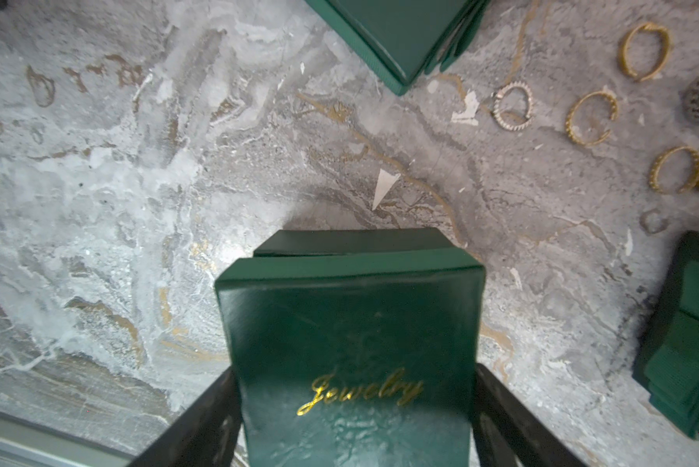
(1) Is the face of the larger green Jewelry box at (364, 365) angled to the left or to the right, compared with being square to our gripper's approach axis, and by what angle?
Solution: 4 degrees to the right
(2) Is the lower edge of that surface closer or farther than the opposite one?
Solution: Farther
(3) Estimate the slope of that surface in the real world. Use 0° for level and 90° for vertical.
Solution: 6 degrees
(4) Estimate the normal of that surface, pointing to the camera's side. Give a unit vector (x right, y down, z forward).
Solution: (0.02, 0.23, -0.97)
